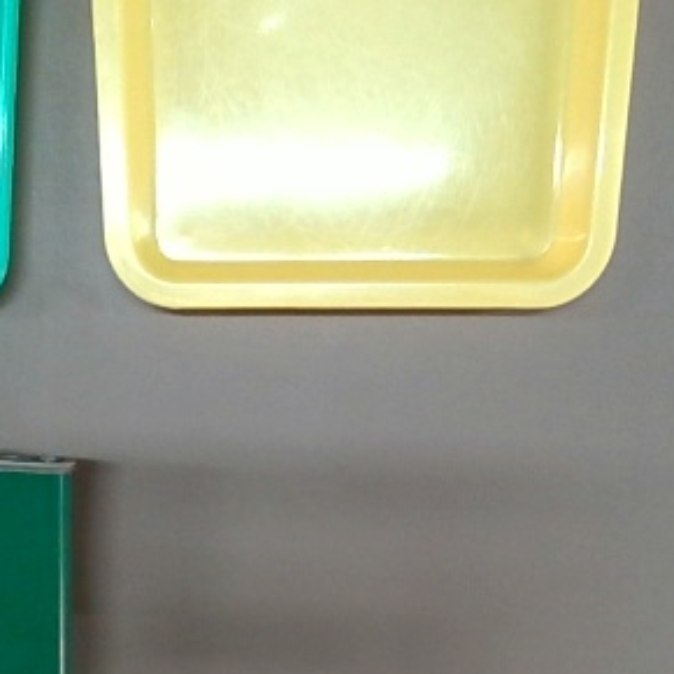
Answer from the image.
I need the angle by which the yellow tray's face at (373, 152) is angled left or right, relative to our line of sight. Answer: 7° right
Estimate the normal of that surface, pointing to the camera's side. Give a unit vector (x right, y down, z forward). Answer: [0.08, 0.04, -1.00]
